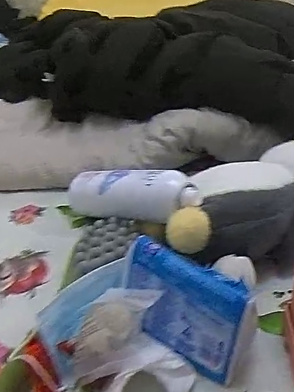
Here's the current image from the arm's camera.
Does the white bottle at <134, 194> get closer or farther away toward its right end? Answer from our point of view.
closer
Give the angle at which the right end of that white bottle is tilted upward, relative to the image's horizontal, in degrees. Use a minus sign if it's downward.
2
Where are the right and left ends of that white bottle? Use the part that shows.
<201, 194> and <67, 197>
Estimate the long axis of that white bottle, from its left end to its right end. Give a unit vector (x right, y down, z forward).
[0.70, 0.03, -0.71]
